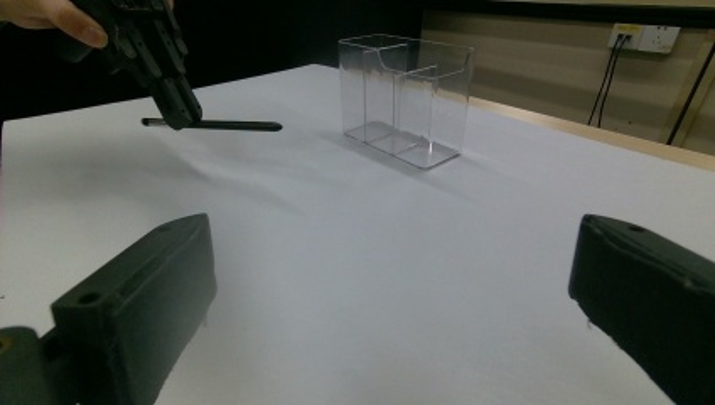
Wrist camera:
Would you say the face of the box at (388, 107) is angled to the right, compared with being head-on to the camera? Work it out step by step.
Normal (right, down, forward): [-0.76, 0.38, -0.52]
Result: No.

